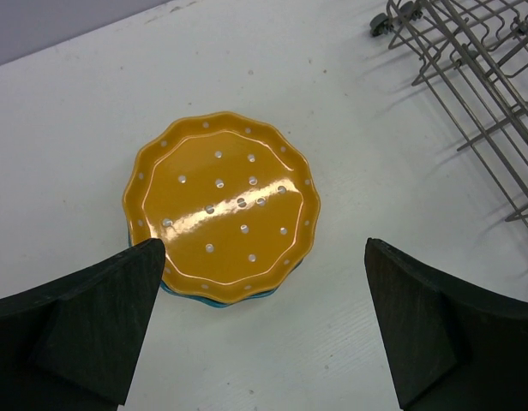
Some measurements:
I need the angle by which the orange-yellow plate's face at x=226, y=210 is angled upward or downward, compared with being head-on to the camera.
11° up
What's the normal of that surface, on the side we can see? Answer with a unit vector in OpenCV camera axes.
x=0.17, y=-0.20, z=-0.97
